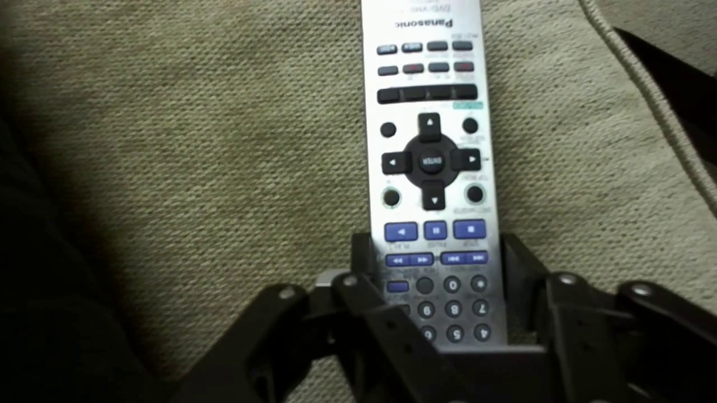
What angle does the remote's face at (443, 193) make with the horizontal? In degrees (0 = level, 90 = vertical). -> 3 degrees.
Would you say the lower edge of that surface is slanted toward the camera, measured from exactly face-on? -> Yes.
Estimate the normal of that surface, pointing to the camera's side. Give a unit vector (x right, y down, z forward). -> x=-0.04, y=-0.13, z=-0.99
